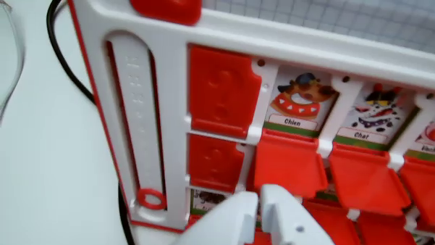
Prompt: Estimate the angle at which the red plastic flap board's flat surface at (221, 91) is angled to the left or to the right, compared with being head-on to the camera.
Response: 11° to the left.

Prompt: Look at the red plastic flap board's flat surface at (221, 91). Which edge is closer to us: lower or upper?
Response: The upper edge.

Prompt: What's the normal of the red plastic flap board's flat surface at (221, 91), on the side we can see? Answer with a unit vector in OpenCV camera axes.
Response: [-0.18, 0.56, -0.81]

